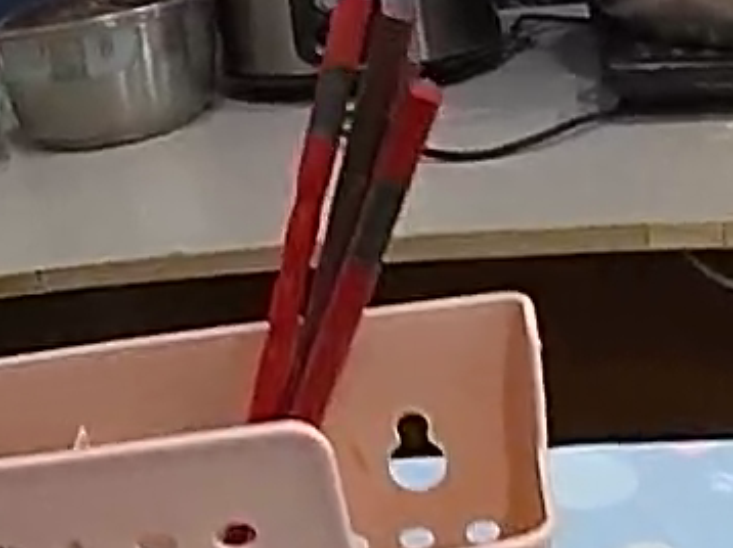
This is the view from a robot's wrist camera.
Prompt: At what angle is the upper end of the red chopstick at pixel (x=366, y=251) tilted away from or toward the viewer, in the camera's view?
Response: toward the viewer by 20°

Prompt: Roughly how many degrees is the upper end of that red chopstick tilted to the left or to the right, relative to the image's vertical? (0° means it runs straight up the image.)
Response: to the right by 20°

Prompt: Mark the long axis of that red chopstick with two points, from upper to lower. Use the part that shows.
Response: (x=429, y=82) and (x=303, y=421)

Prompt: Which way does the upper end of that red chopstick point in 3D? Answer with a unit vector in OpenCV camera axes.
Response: [0.33, -0.88, -0.35]

